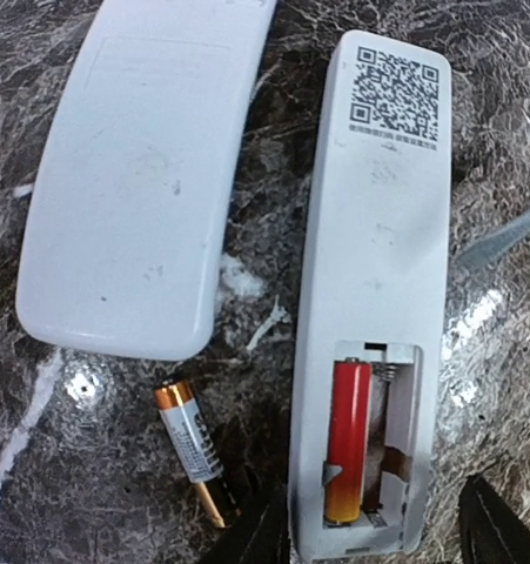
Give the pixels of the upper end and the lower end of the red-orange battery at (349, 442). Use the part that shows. (353, 361) and (344, 524)
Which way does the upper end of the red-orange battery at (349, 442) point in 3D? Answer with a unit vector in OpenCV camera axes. [0.08, -1.00, 0.06]
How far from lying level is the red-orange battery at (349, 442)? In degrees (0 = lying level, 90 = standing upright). 1°
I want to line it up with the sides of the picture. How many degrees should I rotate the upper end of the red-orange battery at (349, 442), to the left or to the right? Turn it to the left by 3°
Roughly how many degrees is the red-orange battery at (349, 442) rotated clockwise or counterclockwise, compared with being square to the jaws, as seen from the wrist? Clockwise by 5°
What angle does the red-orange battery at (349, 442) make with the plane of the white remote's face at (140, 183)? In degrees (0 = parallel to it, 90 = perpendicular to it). 1°
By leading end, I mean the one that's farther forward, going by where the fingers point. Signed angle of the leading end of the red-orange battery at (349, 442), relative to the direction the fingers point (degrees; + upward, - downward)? 62
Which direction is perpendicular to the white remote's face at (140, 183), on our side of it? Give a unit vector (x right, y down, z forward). [0.09, -0.07, -0.99]
